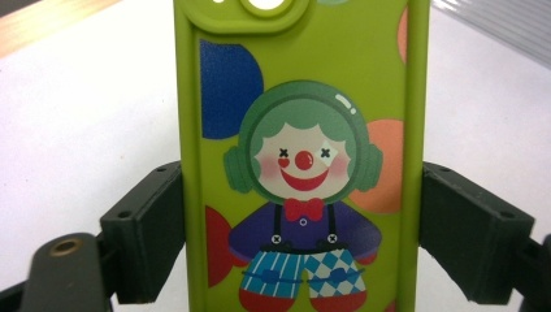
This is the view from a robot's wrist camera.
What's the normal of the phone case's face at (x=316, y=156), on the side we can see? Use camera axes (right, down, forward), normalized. (0.01, 0.13, -0.99)
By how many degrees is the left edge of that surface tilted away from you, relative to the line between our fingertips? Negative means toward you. 0
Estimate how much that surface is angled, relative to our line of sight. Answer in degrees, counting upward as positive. -8
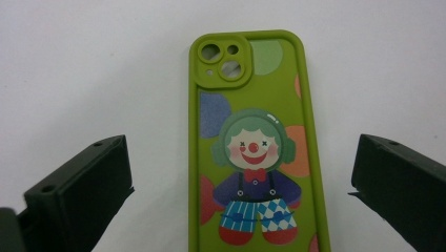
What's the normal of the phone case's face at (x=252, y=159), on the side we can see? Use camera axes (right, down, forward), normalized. (-0.07, -0.25, -0.97)
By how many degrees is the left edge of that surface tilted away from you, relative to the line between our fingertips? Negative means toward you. 4
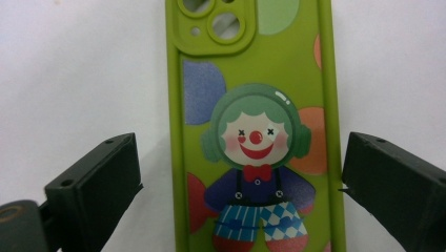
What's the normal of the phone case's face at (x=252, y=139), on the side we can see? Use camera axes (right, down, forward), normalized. (-0.04, -0.03, -1.00)
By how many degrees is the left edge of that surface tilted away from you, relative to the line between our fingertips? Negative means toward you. 3
